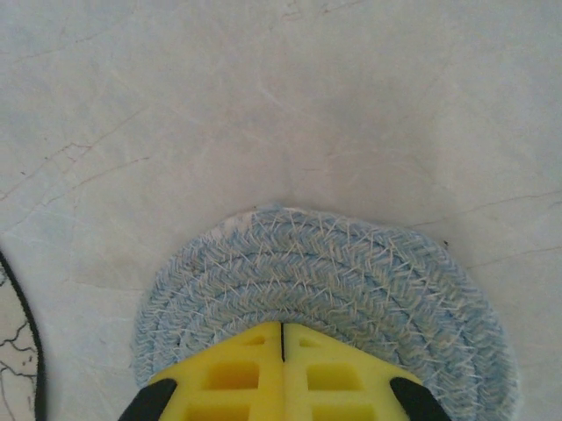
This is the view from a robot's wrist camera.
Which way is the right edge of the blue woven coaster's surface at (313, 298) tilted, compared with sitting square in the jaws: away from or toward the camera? Toward.
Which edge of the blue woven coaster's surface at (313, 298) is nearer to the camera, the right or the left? Right.
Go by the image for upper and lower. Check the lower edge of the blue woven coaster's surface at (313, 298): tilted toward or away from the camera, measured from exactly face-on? Away.
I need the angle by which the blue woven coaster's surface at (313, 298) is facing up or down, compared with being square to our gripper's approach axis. 13° up.
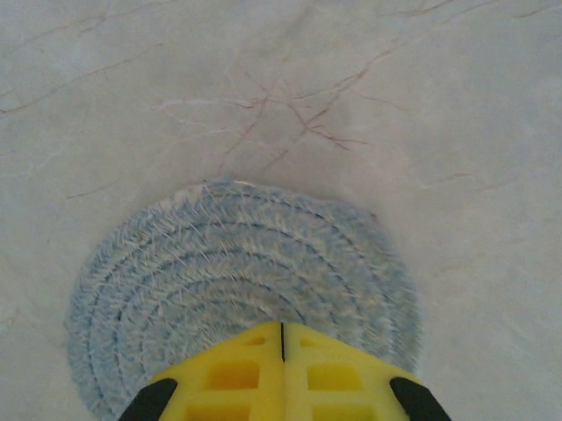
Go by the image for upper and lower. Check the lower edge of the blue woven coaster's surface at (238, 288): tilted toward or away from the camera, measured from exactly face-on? Away.
